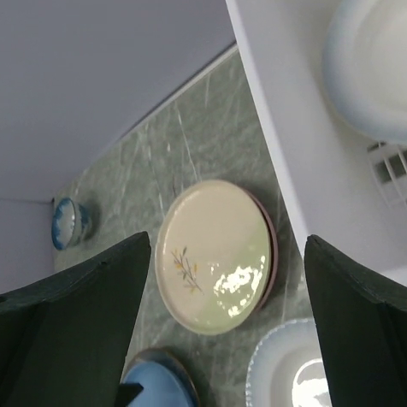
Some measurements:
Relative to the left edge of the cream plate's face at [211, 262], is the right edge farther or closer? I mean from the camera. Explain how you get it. Normal (right, down, forward): [-0.69, -0.14, -0.71]
Result: Closer
